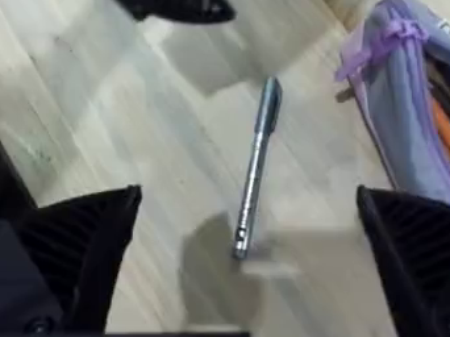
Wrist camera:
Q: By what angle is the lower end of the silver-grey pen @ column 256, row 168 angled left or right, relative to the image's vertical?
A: left by 11 deg
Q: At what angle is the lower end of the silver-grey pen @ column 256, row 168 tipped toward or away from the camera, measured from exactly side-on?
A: toward by 1 deg
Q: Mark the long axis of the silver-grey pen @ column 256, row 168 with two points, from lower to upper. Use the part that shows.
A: column 238, row 258 and column 274, row 78
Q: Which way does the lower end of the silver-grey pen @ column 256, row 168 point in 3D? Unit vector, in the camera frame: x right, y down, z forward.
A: [-0.20, 0.98, -0.01]
